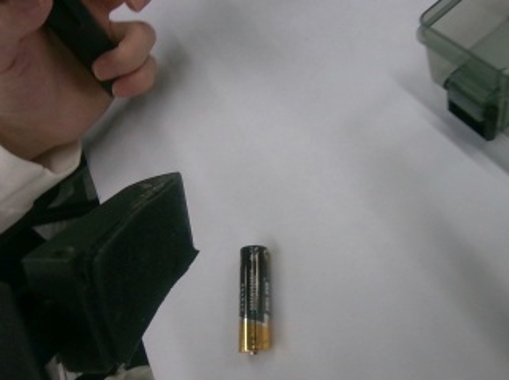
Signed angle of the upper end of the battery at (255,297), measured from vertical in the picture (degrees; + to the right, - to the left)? 0
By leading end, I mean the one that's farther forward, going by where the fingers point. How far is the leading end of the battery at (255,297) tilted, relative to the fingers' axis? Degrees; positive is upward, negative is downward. 49
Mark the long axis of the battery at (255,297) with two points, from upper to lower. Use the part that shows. (255,245) and (255,353)
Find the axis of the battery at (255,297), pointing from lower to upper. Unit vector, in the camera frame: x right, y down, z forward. x=0.00, y=-0.92, z=0.39
